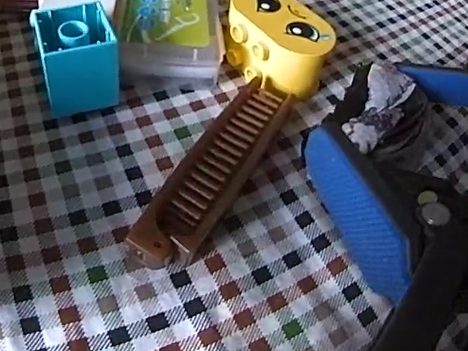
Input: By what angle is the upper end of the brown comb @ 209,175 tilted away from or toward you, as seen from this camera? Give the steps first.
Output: Ends: upper 271,84; lower 142,262
Axis, lower to upper (right, down, forward): x=0.44, y=-0.69, z=0.58
Result: 36 degrees away
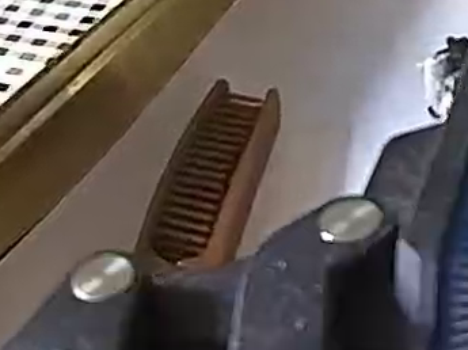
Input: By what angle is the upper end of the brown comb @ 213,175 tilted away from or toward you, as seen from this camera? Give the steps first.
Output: Ends: upper 253,80; lower 177,271
Axis, lower to upper (right, down, forward): x=0.25, y=-0.62, z=0.74
Result: 48 degrees away
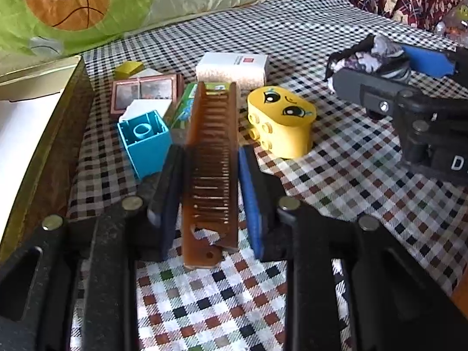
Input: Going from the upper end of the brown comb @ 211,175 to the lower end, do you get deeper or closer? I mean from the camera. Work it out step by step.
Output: Ends: lower 211,268; upper 211,82
Axis, upper to lower (right, down, forward): x=0.04, y=0.92, z=-0.38
Result: closer
